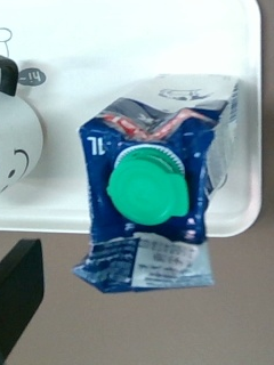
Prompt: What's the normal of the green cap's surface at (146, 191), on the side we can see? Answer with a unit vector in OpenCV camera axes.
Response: x=-0.24, y=0.37, z=-0.90

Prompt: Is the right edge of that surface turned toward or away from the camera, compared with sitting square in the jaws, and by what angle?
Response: 6° toward the camera

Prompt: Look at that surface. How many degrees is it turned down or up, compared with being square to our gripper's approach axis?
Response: 4° down

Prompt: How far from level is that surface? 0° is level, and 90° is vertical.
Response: 2°

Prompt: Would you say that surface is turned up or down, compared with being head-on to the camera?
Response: down

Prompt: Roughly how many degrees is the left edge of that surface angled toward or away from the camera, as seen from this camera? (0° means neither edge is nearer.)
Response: 14° away from the camera

